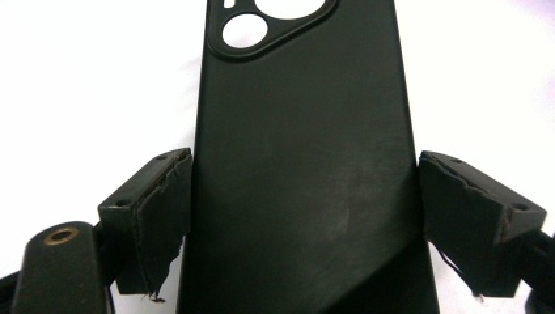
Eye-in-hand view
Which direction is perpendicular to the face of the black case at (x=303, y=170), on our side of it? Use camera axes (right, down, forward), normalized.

[-0.02, -0.30, -0.95]

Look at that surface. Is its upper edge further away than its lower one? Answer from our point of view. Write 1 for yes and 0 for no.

1

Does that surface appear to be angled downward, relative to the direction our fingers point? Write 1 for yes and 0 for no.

0

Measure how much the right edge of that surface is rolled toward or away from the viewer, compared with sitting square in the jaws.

Toward the viewer by 1 degree.

